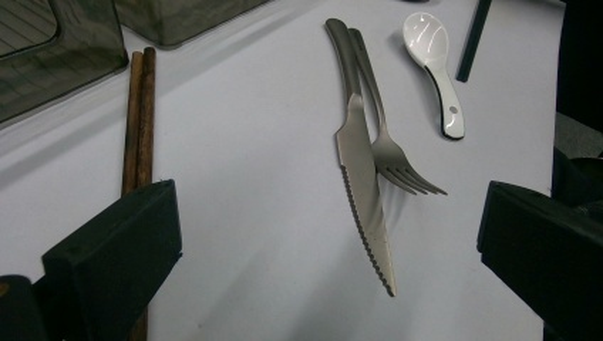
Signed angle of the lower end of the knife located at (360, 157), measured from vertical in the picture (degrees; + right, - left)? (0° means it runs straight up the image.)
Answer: 8
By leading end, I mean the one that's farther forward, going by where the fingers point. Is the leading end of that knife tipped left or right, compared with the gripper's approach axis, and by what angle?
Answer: 0°
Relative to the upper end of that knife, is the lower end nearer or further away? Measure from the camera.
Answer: nearer
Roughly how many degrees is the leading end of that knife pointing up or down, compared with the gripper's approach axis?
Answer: 36° up
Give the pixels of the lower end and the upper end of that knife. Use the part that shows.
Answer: (378, 297) and (340, 16)
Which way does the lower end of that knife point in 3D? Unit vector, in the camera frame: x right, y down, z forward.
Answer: x=0.00, y=0.81, z=-0.59
